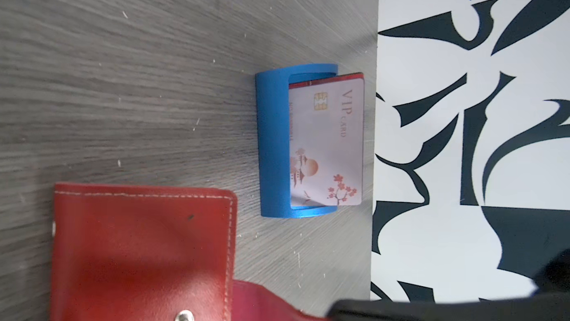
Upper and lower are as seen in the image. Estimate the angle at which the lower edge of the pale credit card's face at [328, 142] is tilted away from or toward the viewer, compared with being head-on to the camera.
0 degrees.
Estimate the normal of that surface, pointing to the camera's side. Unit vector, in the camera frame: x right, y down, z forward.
(0.05, 0.05, -1.00)
